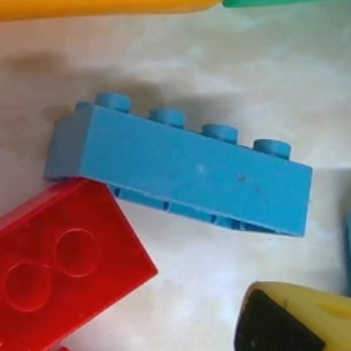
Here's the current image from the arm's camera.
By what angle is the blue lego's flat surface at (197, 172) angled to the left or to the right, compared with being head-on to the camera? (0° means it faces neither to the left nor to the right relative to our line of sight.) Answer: Right by 30°.
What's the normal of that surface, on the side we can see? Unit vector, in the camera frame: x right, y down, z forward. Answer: (0.47, -0.02, -0.88)
